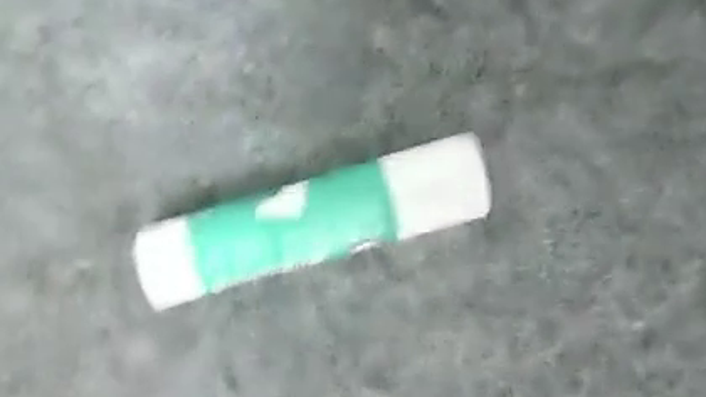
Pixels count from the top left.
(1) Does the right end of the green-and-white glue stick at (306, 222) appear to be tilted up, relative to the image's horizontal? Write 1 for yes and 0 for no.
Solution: 1
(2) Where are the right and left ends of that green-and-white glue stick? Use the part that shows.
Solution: (486, 169) and (136, 272)
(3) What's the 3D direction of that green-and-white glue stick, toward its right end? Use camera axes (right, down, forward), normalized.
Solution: (0.96, -0.27, 0.02)
